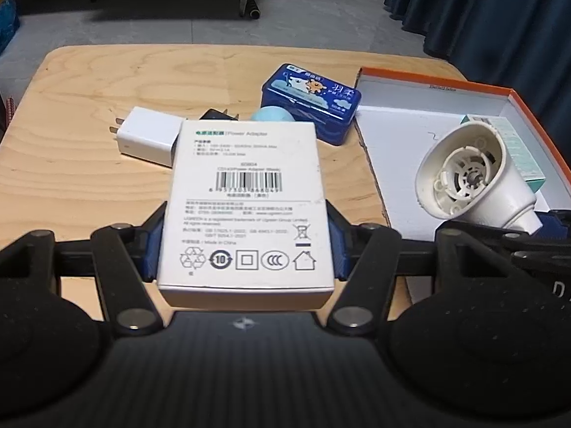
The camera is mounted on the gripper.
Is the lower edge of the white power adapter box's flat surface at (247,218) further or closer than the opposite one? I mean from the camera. Closer
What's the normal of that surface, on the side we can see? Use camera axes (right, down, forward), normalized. [0.10, -0.49, -0.86]
